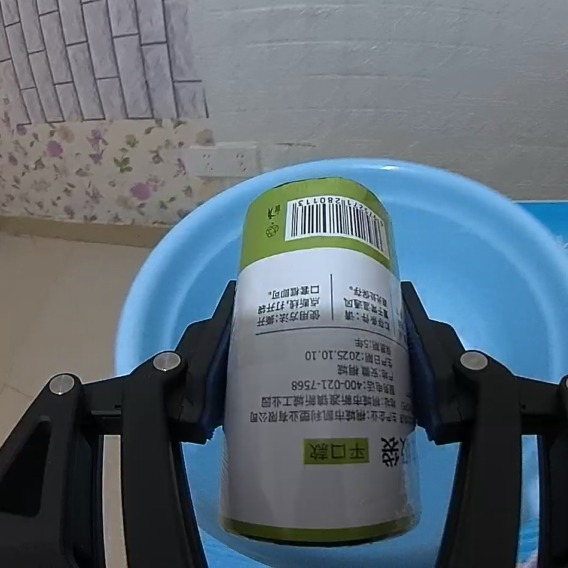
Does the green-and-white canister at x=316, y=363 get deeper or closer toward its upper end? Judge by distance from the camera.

Deeper.

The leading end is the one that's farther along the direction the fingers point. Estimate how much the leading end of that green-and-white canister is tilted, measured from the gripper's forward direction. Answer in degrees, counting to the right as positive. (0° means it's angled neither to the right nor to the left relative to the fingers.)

1

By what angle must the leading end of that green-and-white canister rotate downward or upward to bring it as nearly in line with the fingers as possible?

Turn it 35 degrees down.

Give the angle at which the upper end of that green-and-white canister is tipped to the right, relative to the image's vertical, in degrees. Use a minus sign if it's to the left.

0

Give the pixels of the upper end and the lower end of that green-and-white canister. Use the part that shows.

x=318, y=177 and x=314, y=544

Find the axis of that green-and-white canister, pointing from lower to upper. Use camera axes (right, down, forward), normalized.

[0.06, -0.90, 0.43]

